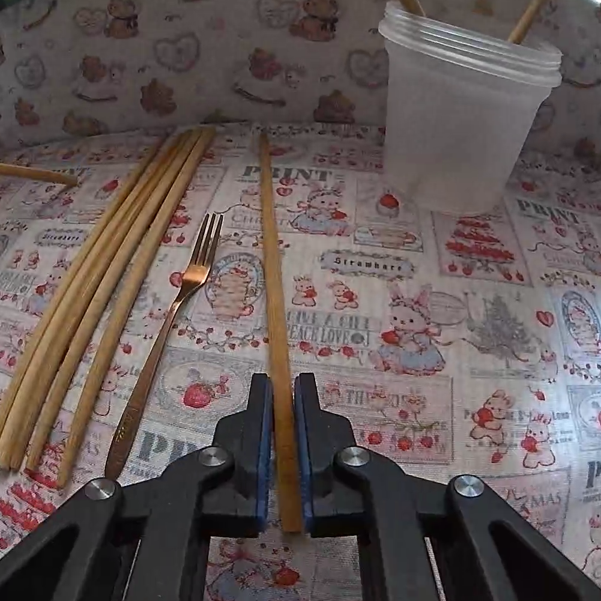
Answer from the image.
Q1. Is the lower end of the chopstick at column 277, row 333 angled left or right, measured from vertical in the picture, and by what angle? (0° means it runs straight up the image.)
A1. 4 degrees right

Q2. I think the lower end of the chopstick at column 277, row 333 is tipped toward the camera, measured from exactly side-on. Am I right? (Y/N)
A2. Y

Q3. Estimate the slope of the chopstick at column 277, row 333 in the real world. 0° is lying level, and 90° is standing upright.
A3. 3 degrees

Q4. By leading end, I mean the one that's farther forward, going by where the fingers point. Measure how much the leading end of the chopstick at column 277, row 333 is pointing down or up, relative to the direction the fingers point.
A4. 34 degrees up

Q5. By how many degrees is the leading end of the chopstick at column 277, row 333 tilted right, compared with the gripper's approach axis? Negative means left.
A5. -5

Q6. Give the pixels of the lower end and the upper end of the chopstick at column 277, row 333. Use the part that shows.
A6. column 292, row 532 and column 263, row 132

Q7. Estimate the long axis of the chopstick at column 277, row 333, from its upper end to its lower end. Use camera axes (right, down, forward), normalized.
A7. [0.10, 0.77, -0.63]

